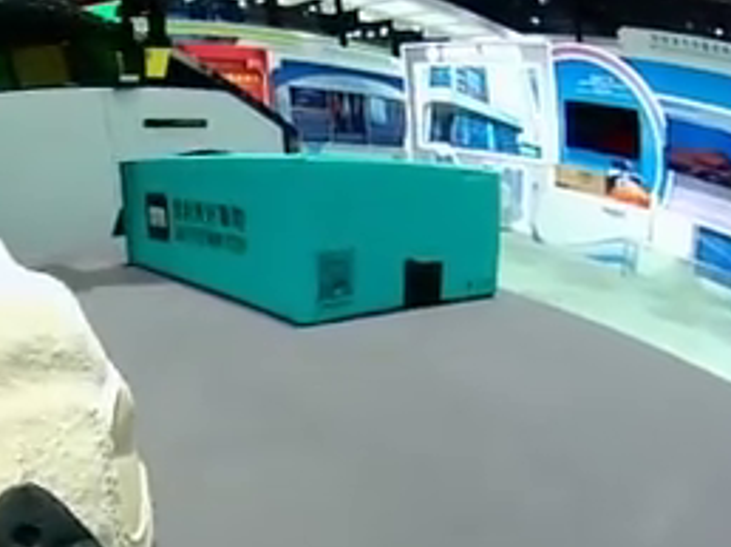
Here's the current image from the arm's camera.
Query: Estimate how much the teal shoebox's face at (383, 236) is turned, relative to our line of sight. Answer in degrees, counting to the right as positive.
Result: 46
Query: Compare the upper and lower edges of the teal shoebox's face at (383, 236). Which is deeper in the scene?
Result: lower
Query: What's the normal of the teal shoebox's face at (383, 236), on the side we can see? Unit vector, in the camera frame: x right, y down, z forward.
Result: [0.69, 0.18, -0.70]
